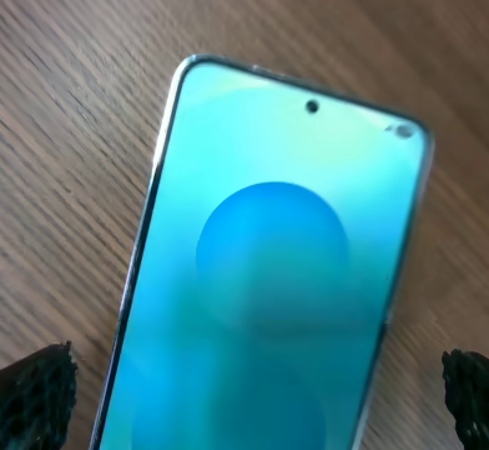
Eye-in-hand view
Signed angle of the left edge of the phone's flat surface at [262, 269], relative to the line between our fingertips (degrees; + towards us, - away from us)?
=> 7
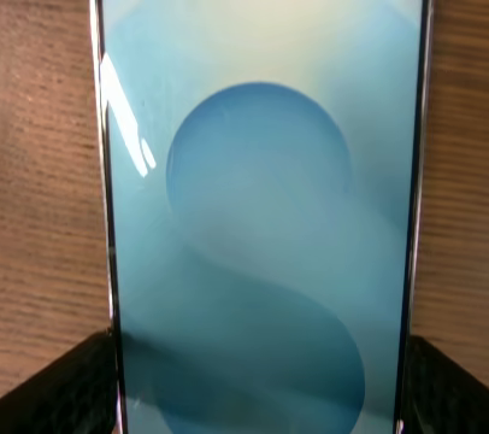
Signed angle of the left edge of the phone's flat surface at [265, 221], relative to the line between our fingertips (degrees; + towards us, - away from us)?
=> -2
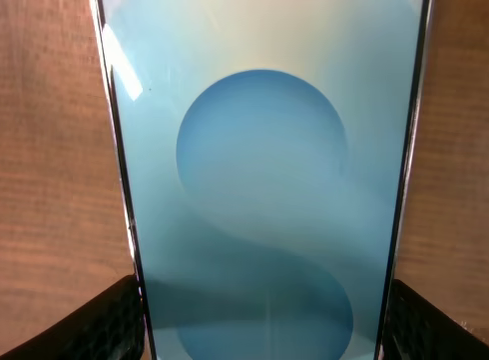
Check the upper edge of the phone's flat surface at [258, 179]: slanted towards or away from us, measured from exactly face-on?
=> Towards.
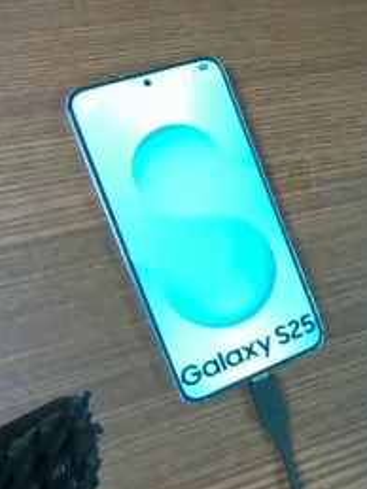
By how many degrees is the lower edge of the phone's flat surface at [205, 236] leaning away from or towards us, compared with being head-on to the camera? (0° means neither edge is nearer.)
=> 3 degrees towards.
